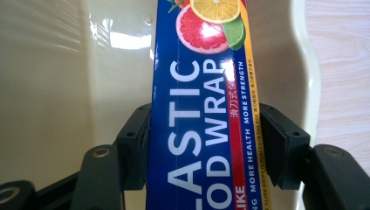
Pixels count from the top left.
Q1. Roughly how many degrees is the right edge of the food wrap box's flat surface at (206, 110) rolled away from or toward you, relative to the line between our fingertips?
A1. away by 2 degrees

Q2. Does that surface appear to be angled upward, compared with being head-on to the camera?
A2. yes

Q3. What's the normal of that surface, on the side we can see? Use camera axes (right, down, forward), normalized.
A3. (0.03, -0.24, -0.97)

